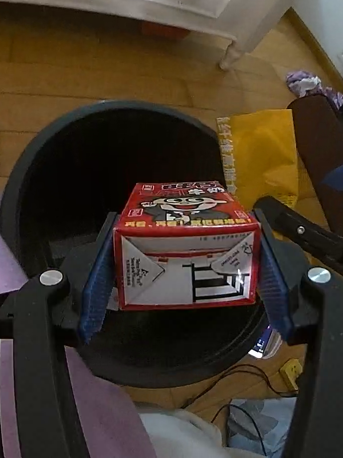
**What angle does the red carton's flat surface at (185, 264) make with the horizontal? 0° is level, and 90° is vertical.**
42 degrees

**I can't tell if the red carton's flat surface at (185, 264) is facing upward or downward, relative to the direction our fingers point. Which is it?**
upward

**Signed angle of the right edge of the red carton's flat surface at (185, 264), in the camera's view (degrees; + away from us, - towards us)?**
3

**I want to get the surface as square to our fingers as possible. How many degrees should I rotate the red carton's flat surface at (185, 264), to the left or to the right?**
turn it 2 degrees to the left

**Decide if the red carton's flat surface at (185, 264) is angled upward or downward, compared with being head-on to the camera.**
downward

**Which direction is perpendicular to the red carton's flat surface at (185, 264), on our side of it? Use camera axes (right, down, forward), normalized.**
[0.01, 0.28, -0.96]

